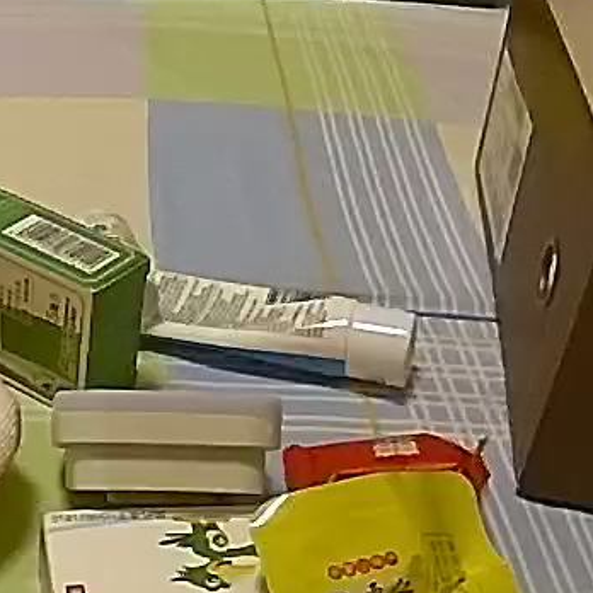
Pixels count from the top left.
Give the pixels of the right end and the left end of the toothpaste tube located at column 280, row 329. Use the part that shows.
column 415, row 354 and column 144, row 308
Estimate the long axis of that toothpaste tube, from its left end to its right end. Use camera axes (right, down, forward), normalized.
[0.95, 0.15, -0.26]
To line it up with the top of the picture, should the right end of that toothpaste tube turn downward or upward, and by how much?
Turn it 10 degrees upward
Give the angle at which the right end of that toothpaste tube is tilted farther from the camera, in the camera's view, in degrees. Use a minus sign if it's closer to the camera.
-16
